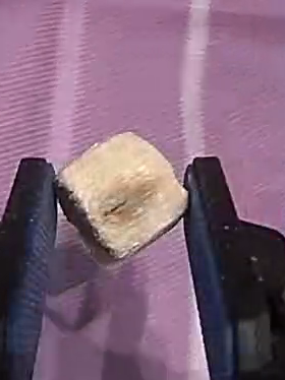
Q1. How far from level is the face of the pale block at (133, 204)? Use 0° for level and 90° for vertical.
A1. 17°

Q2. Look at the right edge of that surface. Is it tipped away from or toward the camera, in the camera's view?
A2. away

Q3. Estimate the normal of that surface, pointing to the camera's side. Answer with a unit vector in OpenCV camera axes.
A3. (0.24, 0.03, -0.97)

